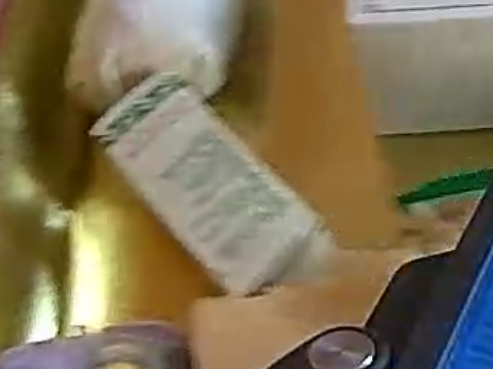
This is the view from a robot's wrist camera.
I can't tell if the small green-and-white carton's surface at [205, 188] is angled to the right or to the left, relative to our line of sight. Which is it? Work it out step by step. Normal (right, down, forward): [-0.29, -0.50, -0.82]
Result: to the left
